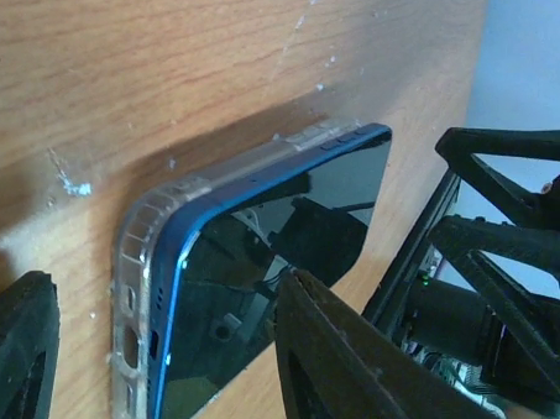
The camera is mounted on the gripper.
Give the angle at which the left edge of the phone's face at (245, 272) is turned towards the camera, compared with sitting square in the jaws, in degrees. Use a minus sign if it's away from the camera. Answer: 47
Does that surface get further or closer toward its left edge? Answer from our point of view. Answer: closer
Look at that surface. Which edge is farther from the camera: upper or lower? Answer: the lower edge
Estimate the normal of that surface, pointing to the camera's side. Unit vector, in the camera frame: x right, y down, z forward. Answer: x=0.85, y=0.38, z=-0.37
